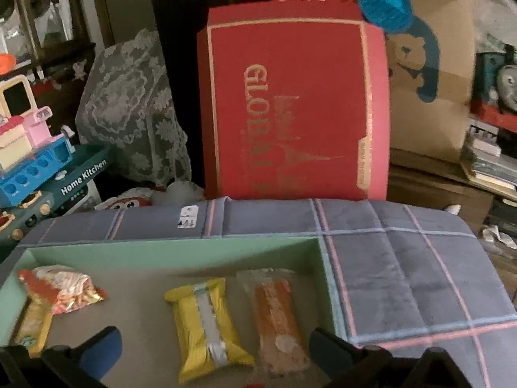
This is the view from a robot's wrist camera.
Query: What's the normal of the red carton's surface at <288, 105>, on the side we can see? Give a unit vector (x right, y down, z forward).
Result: (-0.18, 0.24, -0.95)
